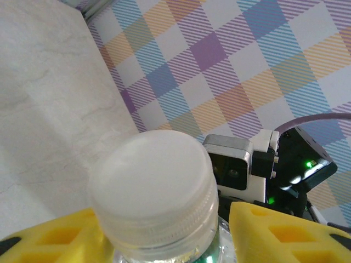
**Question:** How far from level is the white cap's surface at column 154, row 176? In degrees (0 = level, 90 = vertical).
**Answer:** 60°

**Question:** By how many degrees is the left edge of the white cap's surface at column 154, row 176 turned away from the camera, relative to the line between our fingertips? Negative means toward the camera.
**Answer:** 4

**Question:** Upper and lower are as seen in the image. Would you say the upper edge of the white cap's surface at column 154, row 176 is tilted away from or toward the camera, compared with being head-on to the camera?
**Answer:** away

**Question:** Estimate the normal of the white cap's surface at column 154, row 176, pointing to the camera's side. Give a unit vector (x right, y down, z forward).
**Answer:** x=-0.07, y=-0.70, z=-0.71

